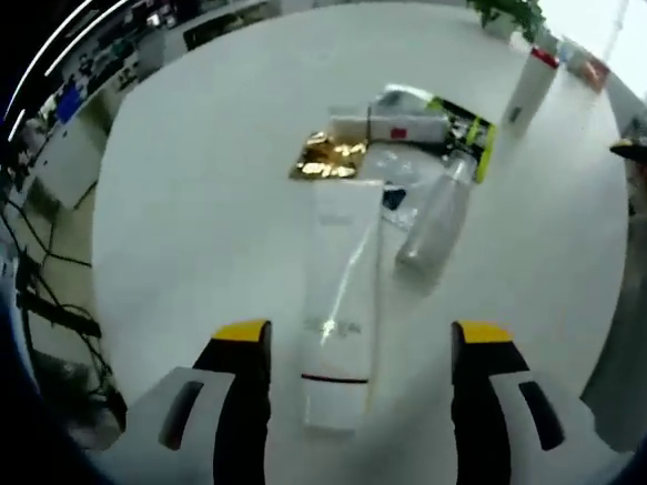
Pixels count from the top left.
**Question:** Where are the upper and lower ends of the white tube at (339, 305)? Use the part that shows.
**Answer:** (348, 178) and (334, 429)

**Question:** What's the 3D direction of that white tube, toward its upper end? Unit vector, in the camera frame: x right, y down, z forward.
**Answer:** [0.11, -0.84, 0.53]

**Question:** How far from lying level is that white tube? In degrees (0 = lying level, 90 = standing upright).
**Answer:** 9°

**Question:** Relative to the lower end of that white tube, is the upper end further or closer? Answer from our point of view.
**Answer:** further

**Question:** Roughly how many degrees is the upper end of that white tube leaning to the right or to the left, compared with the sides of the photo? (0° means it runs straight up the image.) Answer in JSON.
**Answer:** {"direction": "right", "degrees": 3}

